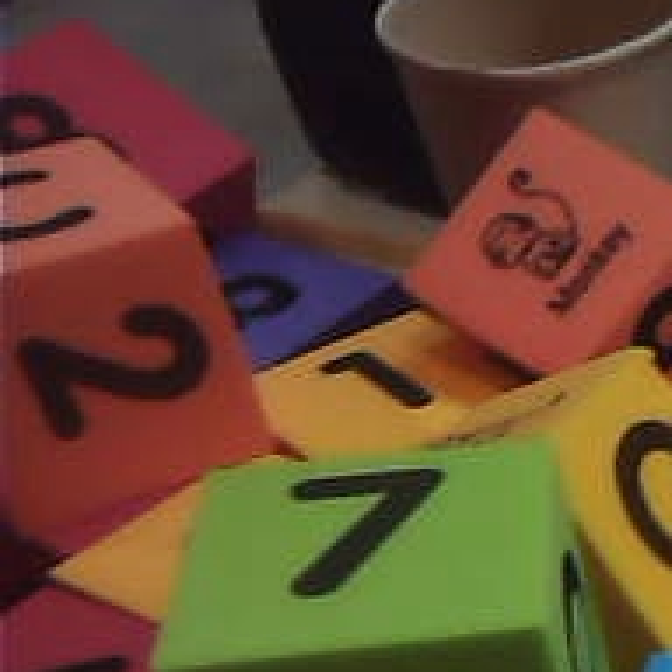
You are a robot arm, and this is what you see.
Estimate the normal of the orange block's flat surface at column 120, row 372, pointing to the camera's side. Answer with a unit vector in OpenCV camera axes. [0.41, 0.32, -0.85]
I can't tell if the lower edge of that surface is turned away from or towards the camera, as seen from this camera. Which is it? away
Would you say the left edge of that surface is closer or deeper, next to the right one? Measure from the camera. closer
